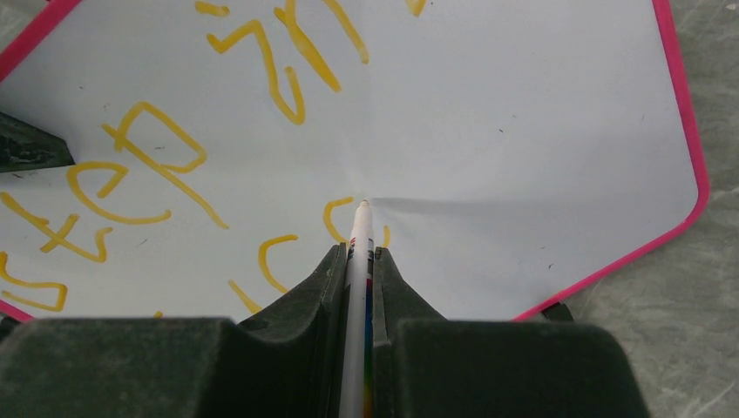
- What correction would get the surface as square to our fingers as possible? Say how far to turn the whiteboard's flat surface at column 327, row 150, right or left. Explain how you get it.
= Normal (right, down, forward): [0.09, 0.50, -0.86]
Fingers: [0.02, -0.77, 0.64]
Result: turn it 7 degrees left
